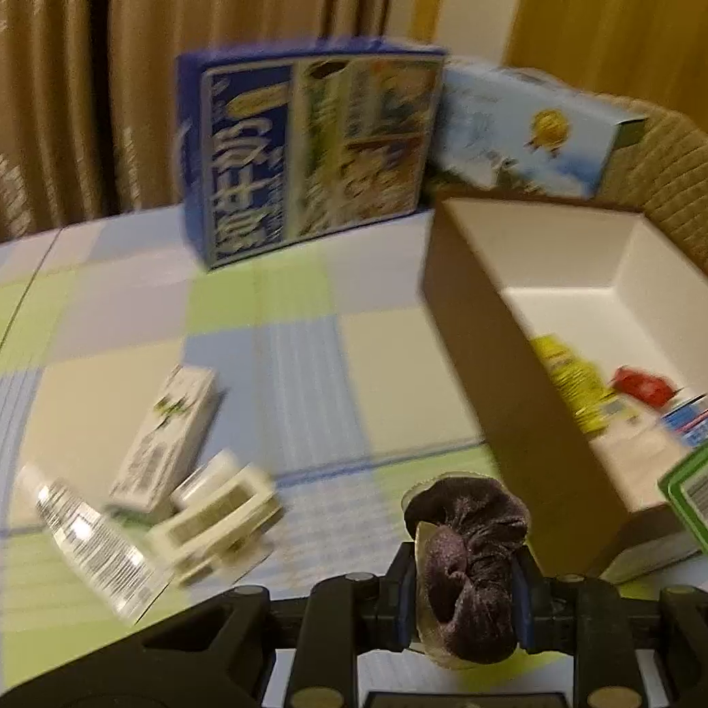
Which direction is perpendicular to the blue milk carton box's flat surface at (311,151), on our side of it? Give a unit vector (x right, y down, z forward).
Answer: (0.54, 0.59, -0.60)
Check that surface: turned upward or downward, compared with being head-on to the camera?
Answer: downward
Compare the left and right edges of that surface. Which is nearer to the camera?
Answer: the left edge
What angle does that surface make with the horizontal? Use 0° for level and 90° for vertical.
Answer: 89°
